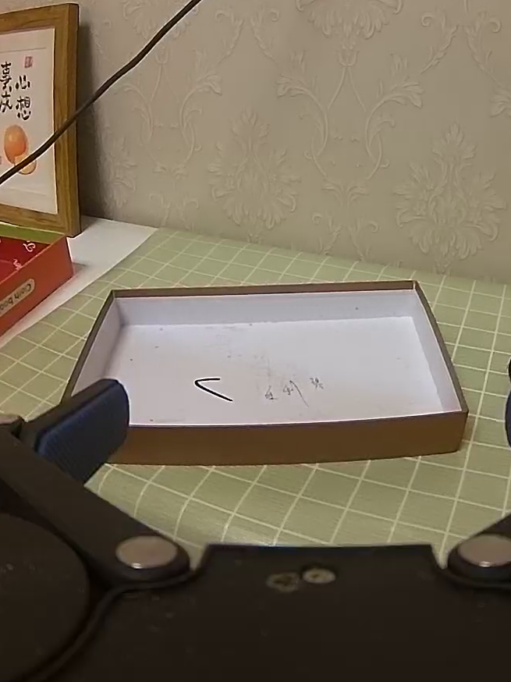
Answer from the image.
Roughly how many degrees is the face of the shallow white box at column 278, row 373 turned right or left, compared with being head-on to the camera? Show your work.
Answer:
Normal (right, down, forward): [-0.07, -0.81, -0.58]
Result: 4 deg left
